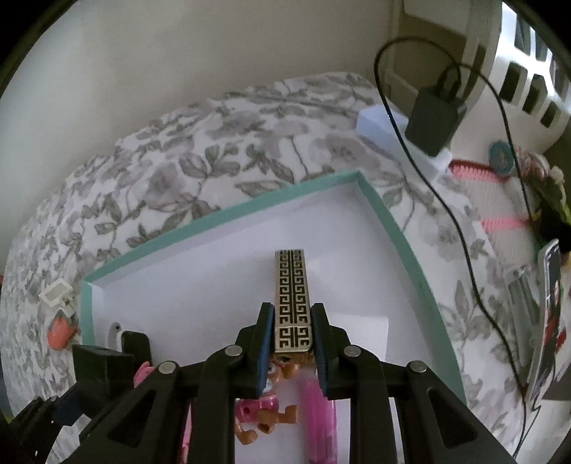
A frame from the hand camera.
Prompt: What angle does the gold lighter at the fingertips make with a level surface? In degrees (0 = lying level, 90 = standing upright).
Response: 30 deg

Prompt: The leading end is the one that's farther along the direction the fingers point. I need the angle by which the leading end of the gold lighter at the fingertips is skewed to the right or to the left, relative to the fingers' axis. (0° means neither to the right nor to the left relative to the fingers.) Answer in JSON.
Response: {"direction": "left", "degrees": 1}

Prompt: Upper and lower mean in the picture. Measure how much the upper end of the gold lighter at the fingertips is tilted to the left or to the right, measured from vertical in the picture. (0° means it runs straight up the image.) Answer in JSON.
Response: {"direction": "left", "degrees": 1}

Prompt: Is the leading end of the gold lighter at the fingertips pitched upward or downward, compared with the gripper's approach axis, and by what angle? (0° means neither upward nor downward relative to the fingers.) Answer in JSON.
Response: {"direction": "up", "degrees": 22}

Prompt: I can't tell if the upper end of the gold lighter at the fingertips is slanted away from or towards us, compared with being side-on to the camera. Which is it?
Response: Away

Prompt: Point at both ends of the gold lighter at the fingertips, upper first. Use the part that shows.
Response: (291, 249) and (293, 355)

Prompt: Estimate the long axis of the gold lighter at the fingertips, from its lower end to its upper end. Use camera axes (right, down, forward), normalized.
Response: (0.01, -0.53, 0.85)

